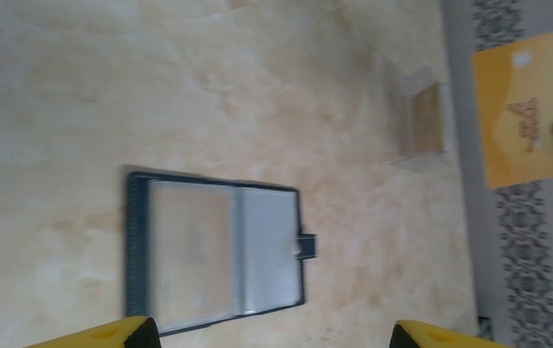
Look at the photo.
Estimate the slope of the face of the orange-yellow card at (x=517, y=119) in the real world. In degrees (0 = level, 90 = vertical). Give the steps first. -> Normal (right, down, forward): x=-0.42, y=0.11, z=-0.90
Up: x=0.69, y=-0.16, z=-0.71
Result: 71°
